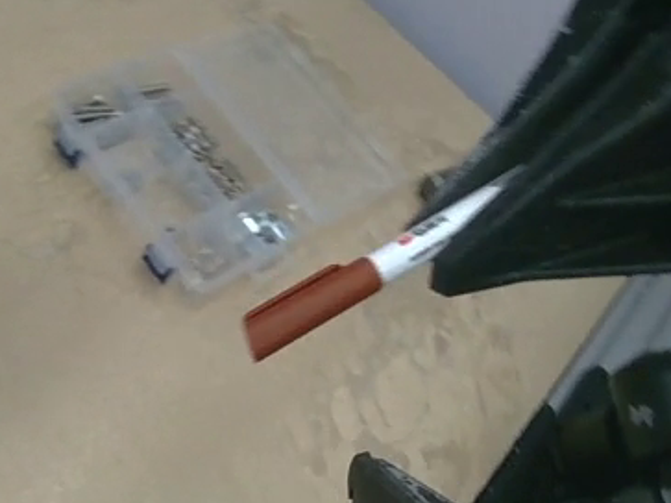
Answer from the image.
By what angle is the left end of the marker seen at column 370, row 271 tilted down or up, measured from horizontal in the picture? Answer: 30 degrees down
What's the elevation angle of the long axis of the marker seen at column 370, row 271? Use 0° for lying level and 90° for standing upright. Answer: 27 degrees
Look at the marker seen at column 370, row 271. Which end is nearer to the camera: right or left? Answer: the left end
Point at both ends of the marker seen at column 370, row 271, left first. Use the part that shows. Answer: column 245, row 344 and column 507, row 191
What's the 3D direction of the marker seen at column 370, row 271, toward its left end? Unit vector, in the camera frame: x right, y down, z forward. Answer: (-0.83, 0.49, -0.26)
